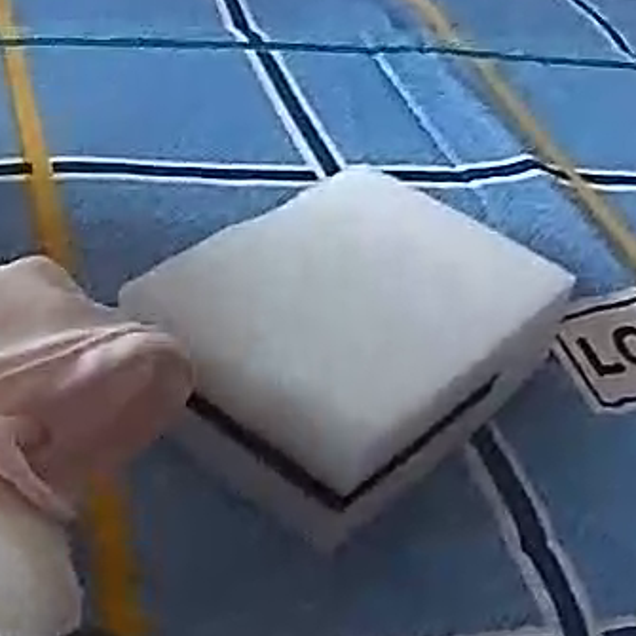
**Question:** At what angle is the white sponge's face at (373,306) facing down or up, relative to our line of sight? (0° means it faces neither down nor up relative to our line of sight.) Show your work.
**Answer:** Normal (right, down, forward): (0.18, -0.79, -0.59)
Result: 54° up

